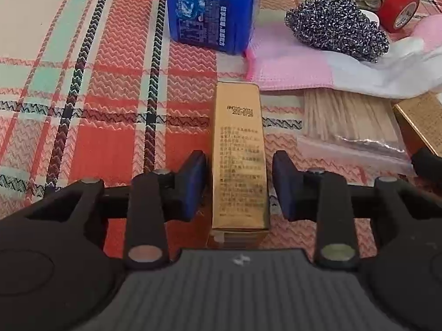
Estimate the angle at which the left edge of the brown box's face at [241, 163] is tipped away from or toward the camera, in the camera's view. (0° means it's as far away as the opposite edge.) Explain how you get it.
Normal (right, down, forward): x=0.01, y=-0.49, z=-0.87
Result: Toward by 4 degrees.
